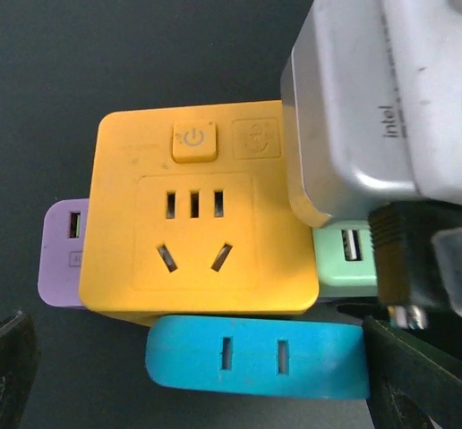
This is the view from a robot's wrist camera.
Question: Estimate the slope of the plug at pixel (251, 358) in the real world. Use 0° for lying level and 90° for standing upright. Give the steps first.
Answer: Ends: right (366, 364); left (145, 351)
Axis, left to right (right, down, forward): x=1.00, y=0.04, z=0.06
Up: x=-0.03, y=-0.28, z=-0.96
Result: 5°

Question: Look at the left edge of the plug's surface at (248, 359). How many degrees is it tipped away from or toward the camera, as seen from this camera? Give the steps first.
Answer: Normal (right, down, forward): x=0.07, y=-0.26, z=-0.96
Result: 6° toward the camera

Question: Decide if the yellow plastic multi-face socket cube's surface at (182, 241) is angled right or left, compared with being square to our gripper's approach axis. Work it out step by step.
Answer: Normal (right, down, forward): x=-0.03, y=-0.31, z=-0.95
Fingers: x=-0.08, y=-0.42, z=0.90
Result: left

